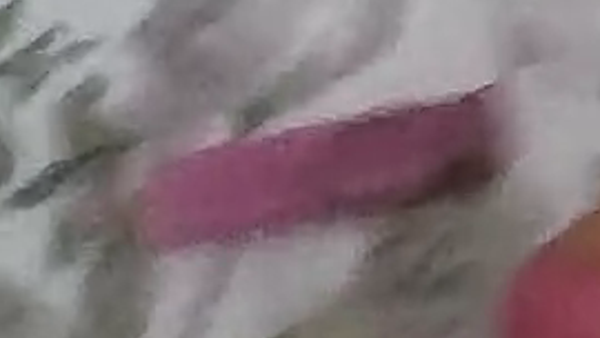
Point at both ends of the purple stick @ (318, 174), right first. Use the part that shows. (506, 135) and (133, 216)
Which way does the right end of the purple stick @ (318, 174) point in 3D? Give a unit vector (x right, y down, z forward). (0.92, -0.19, -0.34)
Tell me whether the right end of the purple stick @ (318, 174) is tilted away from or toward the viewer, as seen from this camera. toward the viewer
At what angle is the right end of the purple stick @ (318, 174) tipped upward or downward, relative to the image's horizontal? 12 degrees upward
